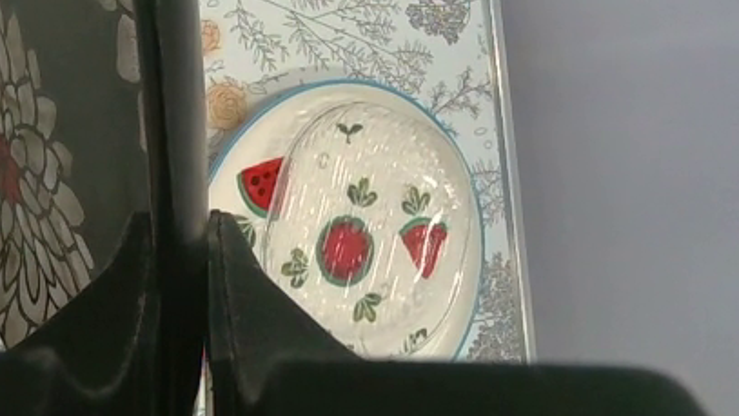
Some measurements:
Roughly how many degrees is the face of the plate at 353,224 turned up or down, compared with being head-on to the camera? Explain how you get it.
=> Normal (right, down, forward): x=0.61, y=0.09, z=-0.79
Result: Down by 8°.
